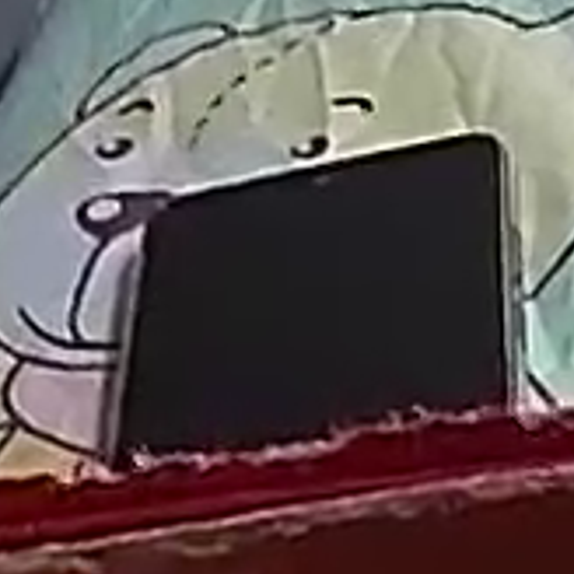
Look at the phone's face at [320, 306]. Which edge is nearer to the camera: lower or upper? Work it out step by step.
Normal (right, down, forward): x=-0.27, y=-0.78, z=-0.56
Result: the lower edge
